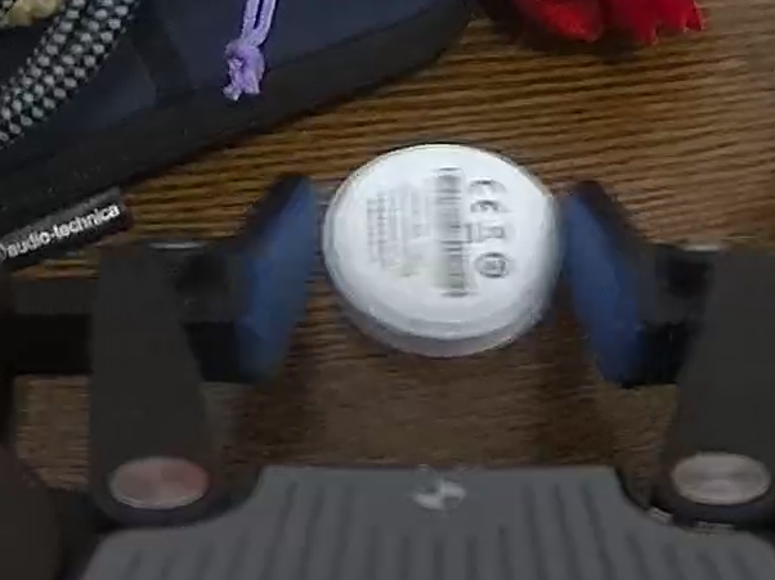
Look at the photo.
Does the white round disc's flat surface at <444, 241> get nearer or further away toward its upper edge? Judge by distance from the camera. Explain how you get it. Normal (right, down, forward): (-0.02, -0.44, -0.90)
Result: further away
